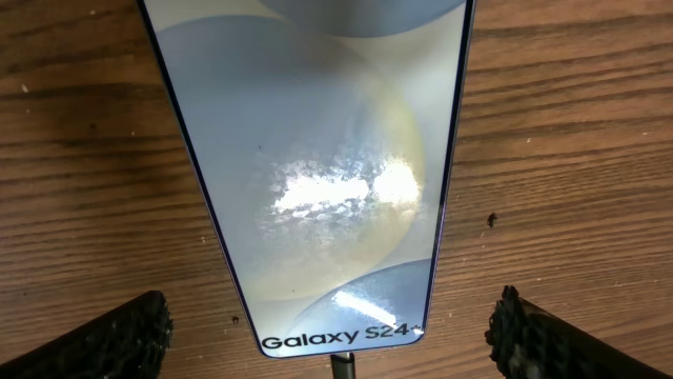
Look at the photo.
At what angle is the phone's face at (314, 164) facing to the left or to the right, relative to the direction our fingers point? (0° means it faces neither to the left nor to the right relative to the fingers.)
6 degrees right.
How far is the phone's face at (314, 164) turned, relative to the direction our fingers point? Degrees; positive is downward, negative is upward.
8
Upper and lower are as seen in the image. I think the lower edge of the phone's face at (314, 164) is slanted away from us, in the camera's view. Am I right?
Yes.
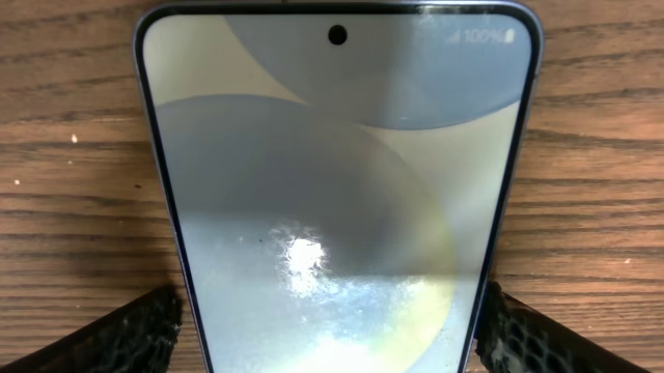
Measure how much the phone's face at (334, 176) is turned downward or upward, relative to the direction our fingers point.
2 degrees up.
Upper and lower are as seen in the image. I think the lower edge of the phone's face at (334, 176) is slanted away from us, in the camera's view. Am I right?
Yes.
